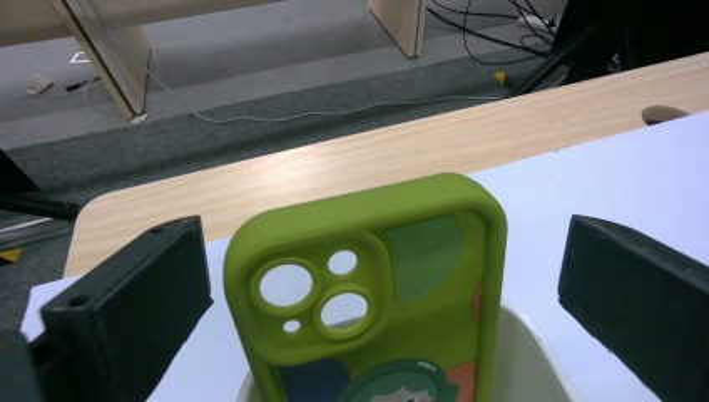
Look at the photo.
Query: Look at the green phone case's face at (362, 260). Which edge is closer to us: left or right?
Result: left
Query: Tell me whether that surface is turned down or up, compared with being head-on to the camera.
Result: down
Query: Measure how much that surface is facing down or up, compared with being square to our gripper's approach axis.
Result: 7 degrees down
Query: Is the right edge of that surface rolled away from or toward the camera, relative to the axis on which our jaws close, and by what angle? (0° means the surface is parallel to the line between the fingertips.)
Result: 15 degrees away
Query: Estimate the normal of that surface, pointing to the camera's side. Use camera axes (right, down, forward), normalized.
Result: x=0.26, y=0.42, z=-0.87
